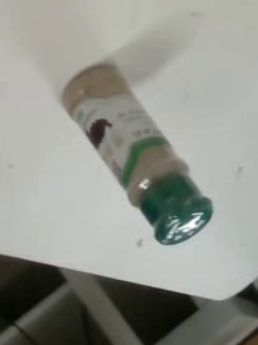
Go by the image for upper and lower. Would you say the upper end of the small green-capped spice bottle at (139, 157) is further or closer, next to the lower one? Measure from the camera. Further
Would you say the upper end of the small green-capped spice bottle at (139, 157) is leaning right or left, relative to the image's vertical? Left
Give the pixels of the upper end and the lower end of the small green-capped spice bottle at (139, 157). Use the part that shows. (81, 72) and (193, 235)
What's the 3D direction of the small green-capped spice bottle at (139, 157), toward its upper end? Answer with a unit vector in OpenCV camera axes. (-0.49, -0.75, 0.45)
